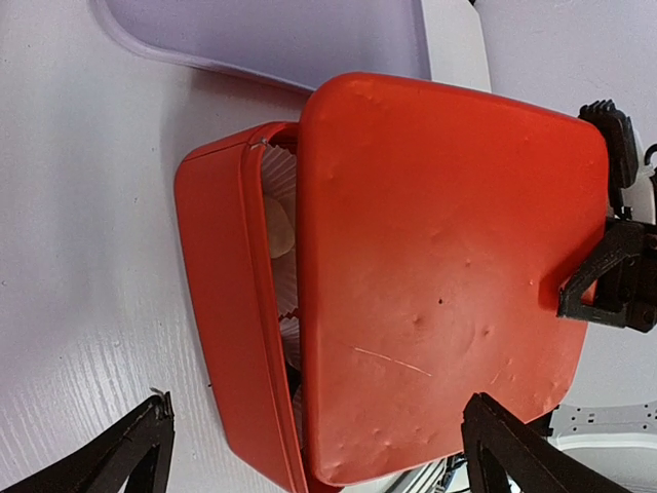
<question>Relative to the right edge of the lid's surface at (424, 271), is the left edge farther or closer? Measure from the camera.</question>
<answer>Closer.</answer>
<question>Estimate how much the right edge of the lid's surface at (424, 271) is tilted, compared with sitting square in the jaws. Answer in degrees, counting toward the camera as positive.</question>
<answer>-15</answer>
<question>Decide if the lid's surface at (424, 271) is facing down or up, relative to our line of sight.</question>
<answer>Down.</answer>
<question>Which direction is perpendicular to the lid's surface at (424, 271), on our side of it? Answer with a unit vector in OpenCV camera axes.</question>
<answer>(0.27, 0.17, -0.95)</answer>
